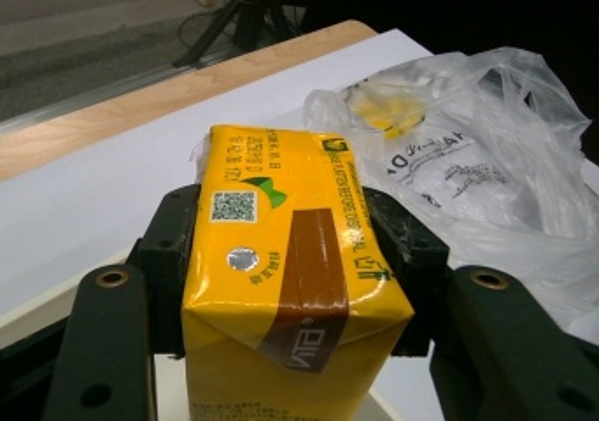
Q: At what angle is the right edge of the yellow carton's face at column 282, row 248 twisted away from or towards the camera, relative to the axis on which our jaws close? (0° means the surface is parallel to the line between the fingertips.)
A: 3° away from the camera
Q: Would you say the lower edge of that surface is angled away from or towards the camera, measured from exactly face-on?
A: towards the camera
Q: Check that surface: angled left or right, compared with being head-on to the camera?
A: right
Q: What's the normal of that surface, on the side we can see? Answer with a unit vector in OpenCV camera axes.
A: (0.17, -0.70, -0.69)
